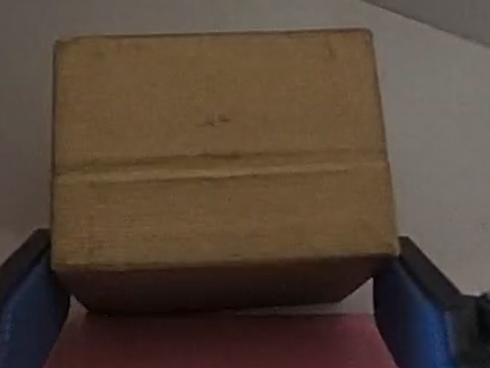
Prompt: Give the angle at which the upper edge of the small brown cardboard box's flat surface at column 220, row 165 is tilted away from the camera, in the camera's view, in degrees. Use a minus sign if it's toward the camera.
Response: 15

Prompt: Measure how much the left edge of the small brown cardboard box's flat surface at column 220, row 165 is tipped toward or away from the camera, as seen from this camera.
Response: 0°.

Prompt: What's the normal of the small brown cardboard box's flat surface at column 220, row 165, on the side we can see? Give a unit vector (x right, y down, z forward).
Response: (0.03, -0.24, -0.97)

